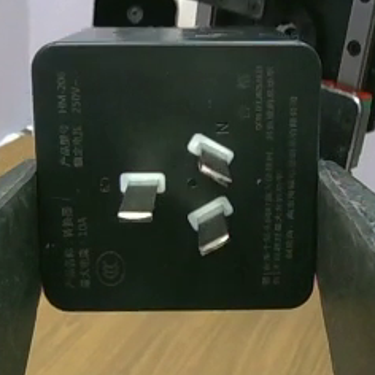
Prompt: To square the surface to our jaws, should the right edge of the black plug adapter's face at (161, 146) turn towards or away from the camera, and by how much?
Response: 0°

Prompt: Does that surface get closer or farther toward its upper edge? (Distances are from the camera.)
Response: closer

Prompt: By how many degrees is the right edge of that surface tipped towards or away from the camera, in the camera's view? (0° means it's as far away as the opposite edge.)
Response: towards by 4°

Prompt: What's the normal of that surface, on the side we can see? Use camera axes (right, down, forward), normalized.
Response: x=-0.03, y=0.24, z=-0.97

